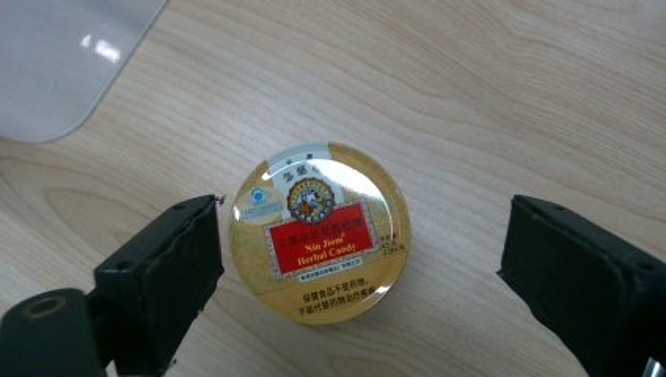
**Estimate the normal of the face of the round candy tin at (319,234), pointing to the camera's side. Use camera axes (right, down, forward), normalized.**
(0.02, -0.16, -0.99)

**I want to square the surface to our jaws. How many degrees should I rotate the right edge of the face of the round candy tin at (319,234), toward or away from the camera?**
Turn it toward the camera by 1 degree.

